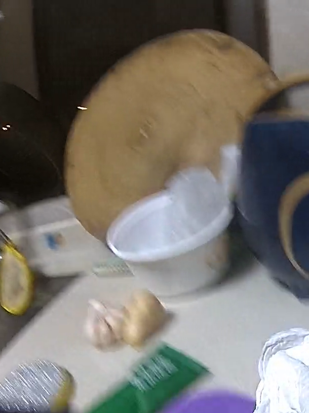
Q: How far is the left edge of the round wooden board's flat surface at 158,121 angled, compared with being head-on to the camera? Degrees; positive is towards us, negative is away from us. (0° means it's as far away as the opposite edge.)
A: -39
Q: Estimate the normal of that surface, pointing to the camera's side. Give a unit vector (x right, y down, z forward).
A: (-0.62, 0.02, -0.79)
